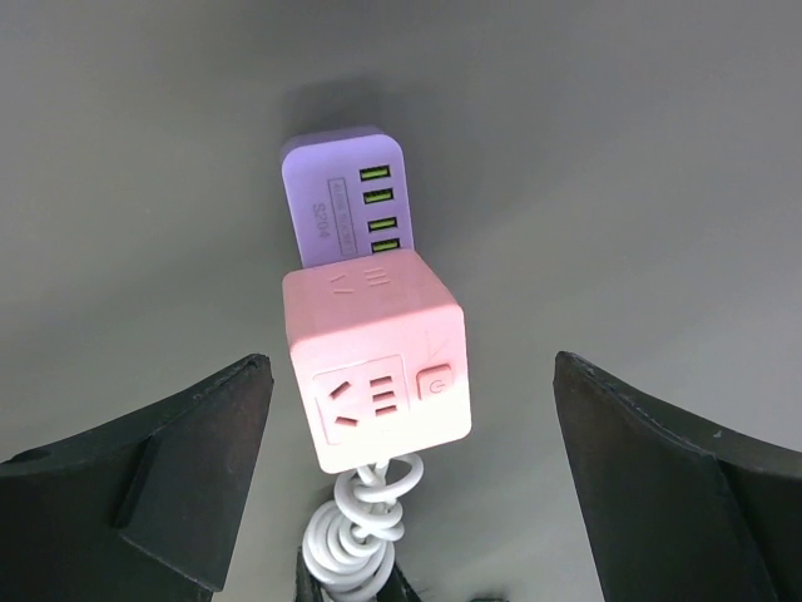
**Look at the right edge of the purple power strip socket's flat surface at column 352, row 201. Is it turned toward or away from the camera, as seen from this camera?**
away from the camera

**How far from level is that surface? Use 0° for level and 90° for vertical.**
3 degrees

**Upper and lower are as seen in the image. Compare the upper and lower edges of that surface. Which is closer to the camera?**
the upper edge

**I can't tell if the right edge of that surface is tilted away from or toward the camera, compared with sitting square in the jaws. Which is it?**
away from the camera

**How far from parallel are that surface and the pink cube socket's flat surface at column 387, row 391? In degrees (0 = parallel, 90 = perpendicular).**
1 degree

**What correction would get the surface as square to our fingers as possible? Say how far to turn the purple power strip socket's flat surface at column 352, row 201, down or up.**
turn it down by 24 degrees

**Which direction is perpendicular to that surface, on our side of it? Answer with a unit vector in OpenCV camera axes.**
x=0.23, y=0.42, z=-0.88

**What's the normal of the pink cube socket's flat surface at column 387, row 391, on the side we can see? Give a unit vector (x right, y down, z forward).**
x=0.22, y=0.41, z=-0.89

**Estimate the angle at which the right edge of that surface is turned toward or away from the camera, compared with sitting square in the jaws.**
away from the camera by 14 degrees

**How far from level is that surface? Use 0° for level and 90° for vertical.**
4 degrees

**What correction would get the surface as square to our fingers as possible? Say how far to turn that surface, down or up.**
turn it down by 25 degrees

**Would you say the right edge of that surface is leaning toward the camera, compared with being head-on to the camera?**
nope

